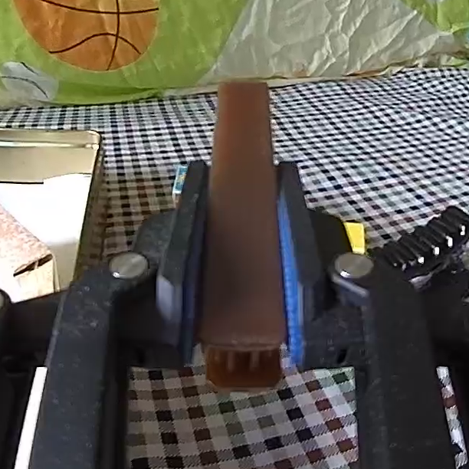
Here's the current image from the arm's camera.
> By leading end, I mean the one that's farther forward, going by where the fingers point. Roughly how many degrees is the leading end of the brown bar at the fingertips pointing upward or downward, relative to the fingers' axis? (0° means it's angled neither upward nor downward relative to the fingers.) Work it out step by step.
Ends: upper (244, 81); lower (238, 389)
Axis, lower to upper (right, down, forward): x=0.03, y=-0.78, z=0.62
Fingers: x=0.00, y=-0.60, z=0.80
Result: Upward by 15°.
